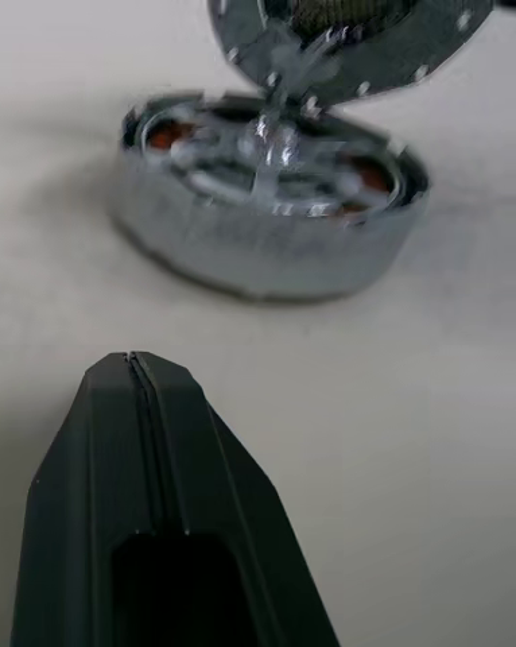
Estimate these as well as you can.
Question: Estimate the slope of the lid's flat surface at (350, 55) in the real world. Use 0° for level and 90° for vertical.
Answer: 82 degrees

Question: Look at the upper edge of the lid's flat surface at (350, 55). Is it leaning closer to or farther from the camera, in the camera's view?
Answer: closer to the camera

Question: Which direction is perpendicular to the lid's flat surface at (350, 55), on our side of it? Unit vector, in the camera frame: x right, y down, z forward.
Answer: x=-0.17, y=0.71, z=-0.69

